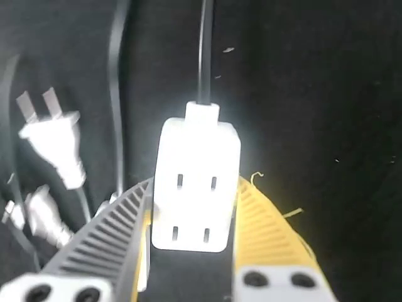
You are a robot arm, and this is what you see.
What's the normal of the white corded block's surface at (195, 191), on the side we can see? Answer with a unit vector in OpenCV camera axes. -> (0.03, 0.31, -0.95)
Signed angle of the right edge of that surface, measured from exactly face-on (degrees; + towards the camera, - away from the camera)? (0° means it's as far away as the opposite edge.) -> -1
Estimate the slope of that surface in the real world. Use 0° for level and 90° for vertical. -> 4 degrees
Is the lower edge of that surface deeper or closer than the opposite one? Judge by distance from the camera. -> deeper
